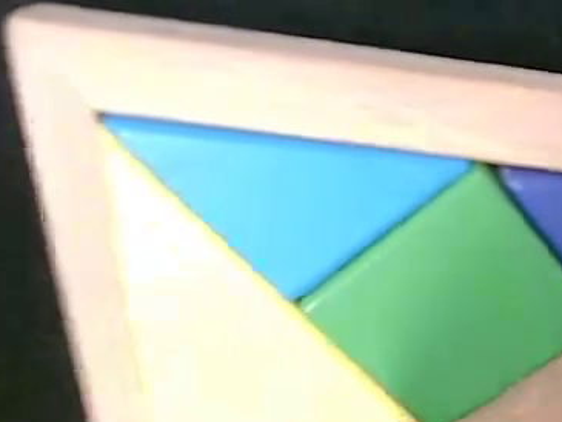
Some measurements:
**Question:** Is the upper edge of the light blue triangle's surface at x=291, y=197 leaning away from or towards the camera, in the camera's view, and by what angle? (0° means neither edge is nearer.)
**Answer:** 26° towards.

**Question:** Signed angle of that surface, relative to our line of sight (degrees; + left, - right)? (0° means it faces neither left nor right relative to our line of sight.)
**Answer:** 15

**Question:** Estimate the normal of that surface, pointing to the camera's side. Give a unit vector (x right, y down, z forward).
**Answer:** x=-0.25, y=0.45, z=-0.86

